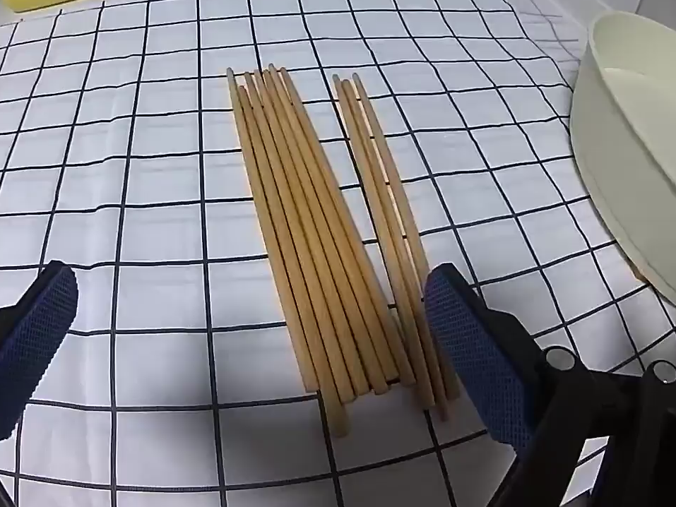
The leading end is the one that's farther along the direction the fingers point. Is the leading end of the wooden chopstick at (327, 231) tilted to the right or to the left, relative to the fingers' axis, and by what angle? 12° left
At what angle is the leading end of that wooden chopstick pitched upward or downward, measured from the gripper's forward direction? 31° up
